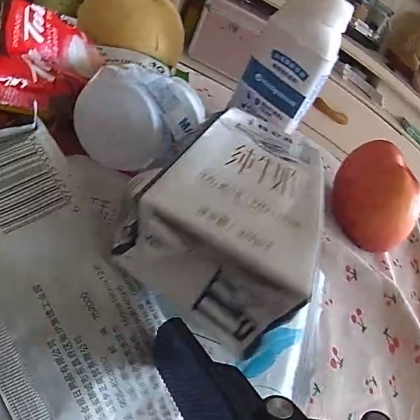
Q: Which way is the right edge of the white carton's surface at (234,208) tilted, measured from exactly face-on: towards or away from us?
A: away
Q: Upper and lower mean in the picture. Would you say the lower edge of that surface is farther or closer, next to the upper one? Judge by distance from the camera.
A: closer
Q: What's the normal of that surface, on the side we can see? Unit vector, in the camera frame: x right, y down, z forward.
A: (0.38, -0.79, -0.49)
